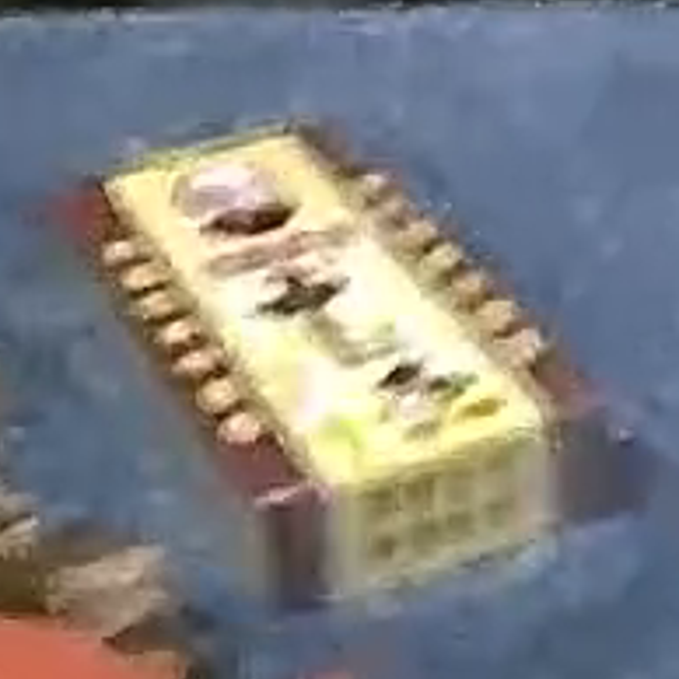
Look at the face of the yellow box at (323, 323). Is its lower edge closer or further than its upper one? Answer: closer
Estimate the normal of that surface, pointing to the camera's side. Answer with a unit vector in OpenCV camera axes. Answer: [-0.09, -0.86, -0.51]
